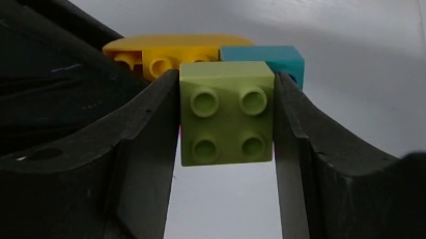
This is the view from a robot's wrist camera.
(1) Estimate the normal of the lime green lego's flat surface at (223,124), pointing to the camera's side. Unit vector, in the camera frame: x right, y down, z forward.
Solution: (0.05, 0.41, -0.91)
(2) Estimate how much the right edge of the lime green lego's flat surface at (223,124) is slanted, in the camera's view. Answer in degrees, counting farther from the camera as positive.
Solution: 4
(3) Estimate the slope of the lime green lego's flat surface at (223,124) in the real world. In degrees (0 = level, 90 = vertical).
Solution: 24°
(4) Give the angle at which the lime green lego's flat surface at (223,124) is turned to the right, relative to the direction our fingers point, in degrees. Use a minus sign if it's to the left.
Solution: 9
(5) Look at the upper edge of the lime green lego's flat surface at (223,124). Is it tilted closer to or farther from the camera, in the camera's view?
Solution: closer to the camera
